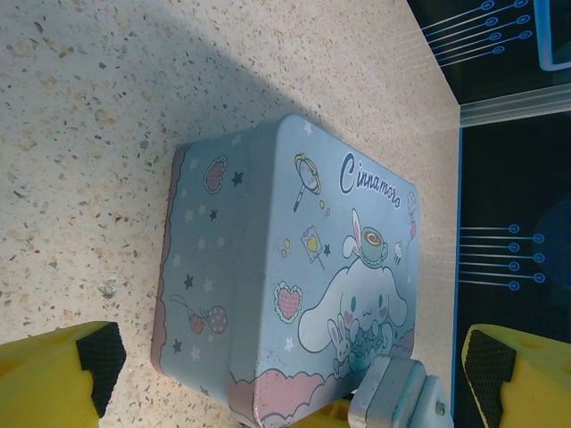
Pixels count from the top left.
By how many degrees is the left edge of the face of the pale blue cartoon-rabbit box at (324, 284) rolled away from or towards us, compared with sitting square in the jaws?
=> towards by 52°
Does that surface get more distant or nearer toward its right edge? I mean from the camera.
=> more distant
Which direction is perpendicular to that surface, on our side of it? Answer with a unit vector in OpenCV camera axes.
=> x=0.77, y=-0.01, z=-0.63
